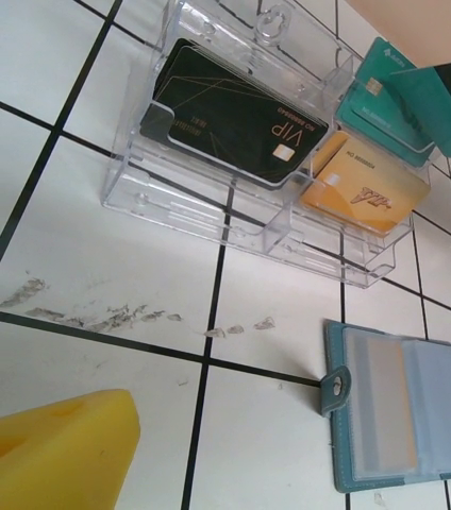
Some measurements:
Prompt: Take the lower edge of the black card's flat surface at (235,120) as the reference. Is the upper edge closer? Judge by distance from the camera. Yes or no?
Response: Yes

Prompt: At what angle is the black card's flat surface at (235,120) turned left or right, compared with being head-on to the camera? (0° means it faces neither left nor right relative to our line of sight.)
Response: 6° right

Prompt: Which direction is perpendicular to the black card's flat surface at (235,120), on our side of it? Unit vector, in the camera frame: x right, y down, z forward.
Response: [0.09, 0.68, -0.72]

